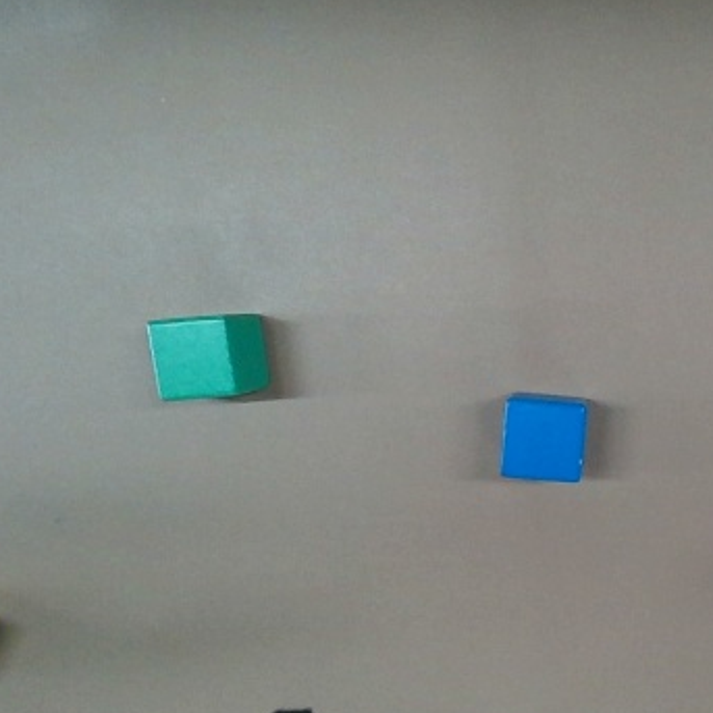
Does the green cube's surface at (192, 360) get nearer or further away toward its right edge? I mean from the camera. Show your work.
Normal (right, down, forward): [-0.29, 0.10, -0.95]
Result: nearer
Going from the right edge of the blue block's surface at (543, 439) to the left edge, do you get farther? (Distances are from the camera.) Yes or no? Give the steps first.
Normal (right, down, forward): [-0.40, 0.01, -0.92]
Result: yes
